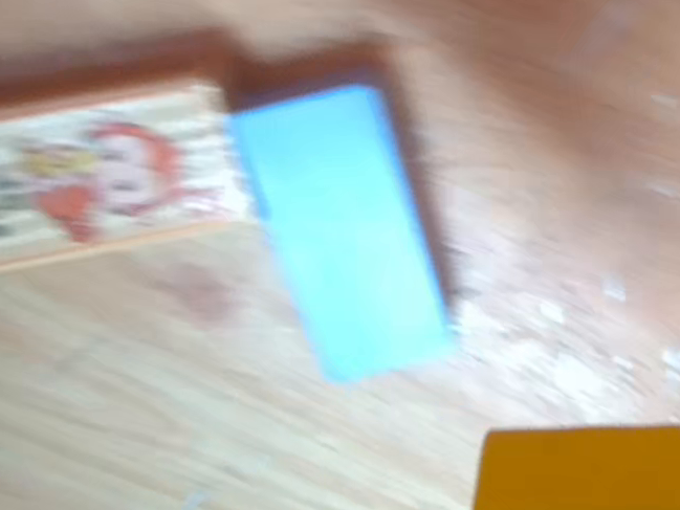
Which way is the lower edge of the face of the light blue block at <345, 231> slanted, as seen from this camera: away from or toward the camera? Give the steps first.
Normal (right, down, forward): (-0.15, 0.42, -0.90)
Result: away from the camera
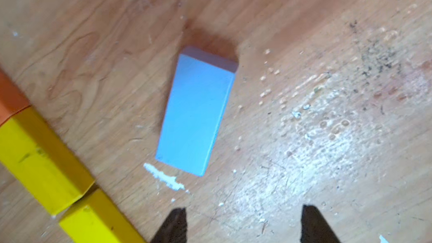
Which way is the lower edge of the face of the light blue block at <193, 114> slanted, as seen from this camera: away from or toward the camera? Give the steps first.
Normal (right, down, forward): (-0.22, 0.46, -0.86)
Result: away from the camera
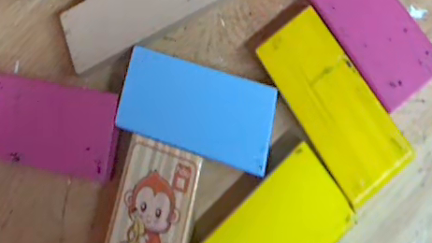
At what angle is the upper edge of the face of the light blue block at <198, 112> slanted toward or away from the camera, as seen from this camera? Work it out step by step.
Normal (right, down, forward): (-0.12, -0.04, -0.99)
Result: away from the camera by 3 degrees
